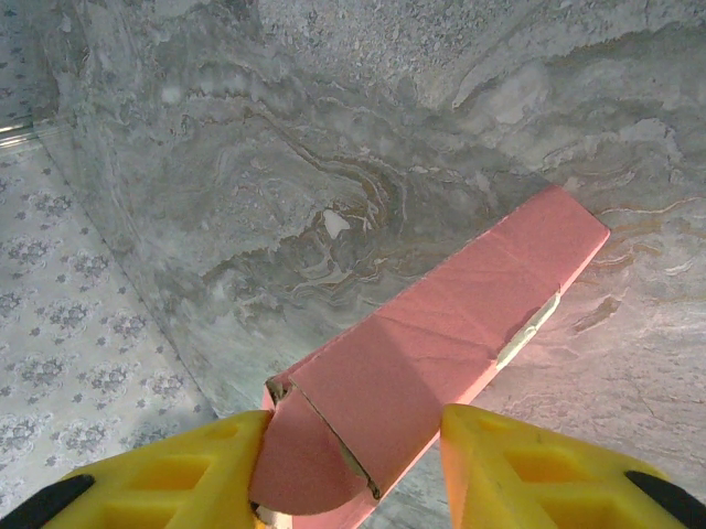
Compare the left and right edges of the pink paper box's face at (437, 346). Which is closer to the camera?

left

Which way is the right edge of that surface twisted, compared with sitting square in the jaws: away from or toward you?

away

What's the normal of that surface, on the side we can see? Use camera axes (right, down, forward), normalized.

x=0.24, y=-0.60, z=-0.77

